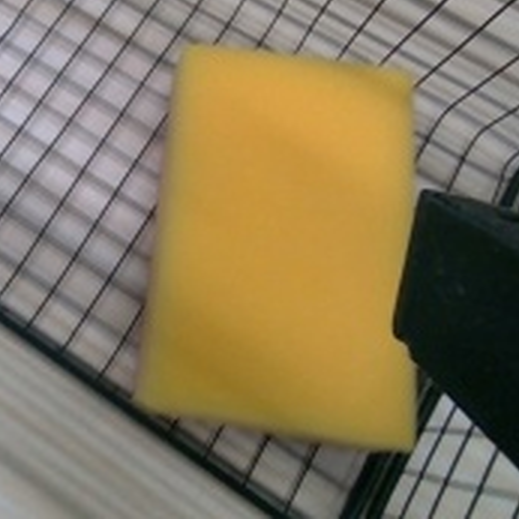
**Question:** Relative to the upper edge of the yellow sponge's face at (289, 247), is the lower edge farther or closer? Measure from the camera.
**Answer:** Closer.

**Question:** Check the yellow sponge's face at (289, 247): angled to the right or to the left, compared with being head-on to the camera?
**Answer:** Right.

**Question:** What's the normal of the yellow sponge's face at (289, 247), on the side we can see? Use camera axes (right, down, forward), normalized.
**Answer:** [0.27, -0.18, -0.95]

